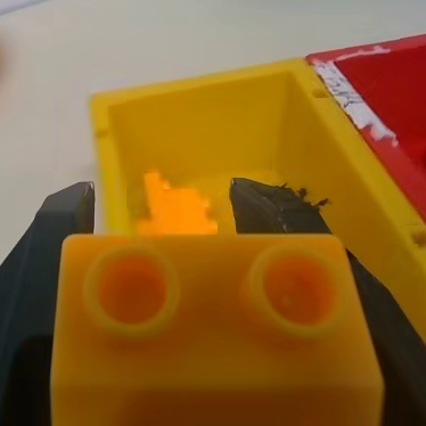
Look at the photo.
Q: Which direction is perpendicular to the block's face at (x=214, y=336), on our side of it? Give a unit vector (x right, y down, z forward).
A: x=0.16, y=-0.36, z=-0.92
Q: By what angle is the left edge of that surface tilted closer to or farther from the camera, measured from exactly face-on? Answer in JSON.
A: {"direction": "closer", "degrees": 10}
